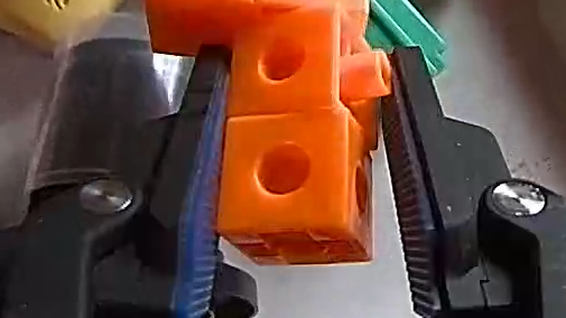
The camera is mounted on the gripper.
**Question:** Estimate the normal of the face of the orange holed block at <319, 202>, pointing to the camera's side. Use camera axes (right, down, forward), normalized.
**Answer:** x=-0.15, y=-0.39, z=-0.91

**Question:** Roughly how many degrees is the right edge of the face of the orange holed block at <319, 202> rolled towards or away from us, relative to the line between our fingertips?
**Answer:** 8 deg towards us

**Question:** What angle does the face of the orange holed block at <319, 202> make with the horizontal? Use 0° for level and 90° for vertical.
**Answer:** 21 deg

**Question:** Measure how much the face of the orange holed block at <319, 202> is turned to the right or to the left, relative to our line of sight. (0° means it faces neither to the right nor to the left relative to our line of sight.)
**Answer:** 6 deg to the left

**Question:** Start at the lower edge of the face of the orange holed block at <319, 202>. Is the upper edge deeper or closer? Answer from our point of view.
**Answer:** deeper

